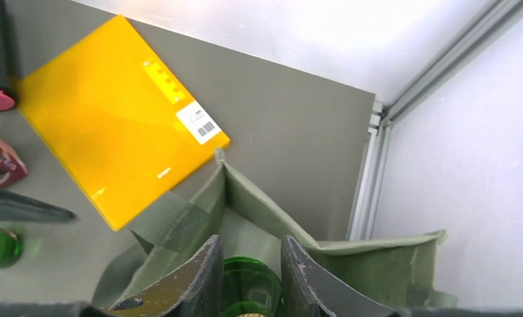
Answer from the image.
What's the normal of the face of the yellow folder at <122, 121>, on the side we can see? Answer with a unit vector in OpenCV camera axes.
(0.04, -0.29, -0.96)
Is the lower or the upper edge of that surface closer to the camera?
the lower edge
